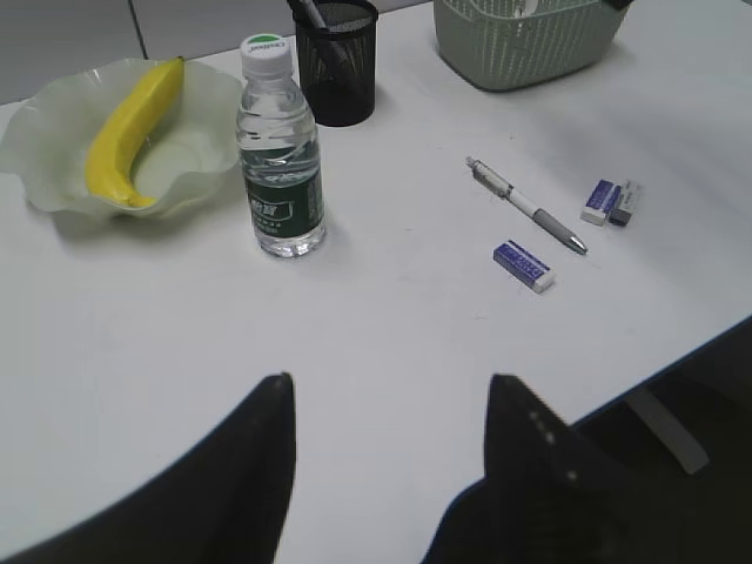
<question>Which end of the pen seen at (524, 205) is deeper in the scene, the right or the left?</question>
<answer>left</answer>
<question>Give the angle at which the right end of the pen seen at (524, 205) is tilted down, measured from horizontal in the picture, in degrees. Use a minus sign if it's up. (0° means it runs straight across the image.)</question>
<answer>37</answer>
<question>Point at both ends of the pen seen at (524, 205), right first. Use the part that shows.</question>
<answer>(586, 252) and (465, 159)</answer>
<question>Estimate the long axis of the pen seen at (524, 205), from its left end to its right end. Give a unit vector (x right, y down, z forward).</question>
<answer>(0.58, 0.63, -0.52)</answer>
